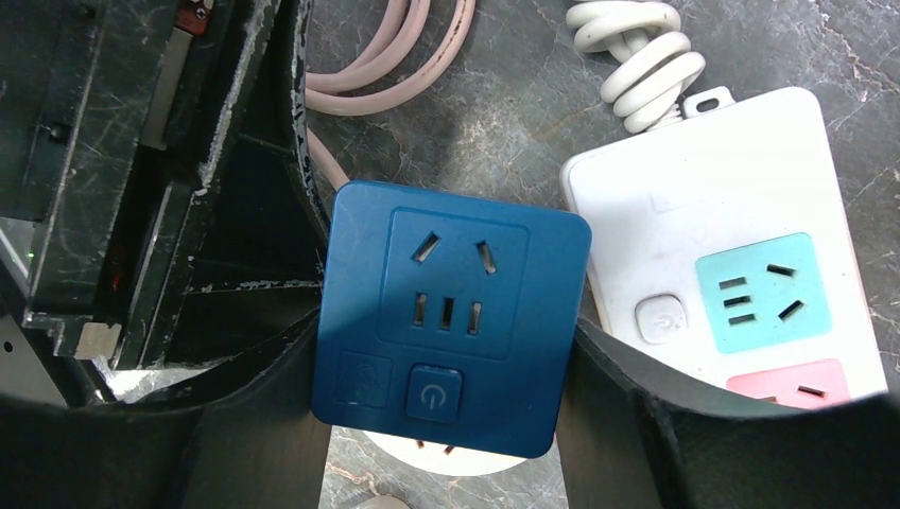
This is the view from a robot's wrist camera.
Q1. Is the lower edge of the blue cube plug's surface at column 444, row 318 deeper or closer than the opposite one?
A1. Deeper

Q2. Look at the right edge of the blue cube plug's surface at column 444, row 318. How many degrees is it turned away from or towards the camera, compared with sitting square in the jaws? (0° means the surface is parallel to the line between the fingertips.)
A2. 0°

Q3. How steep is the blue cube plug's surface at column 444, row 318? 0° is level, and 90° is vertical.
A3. 13°

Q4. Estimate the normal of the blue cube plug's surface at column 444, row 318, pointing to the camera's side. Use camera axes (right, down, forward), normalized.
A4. x=0.00, y=0.09, z=-1.00

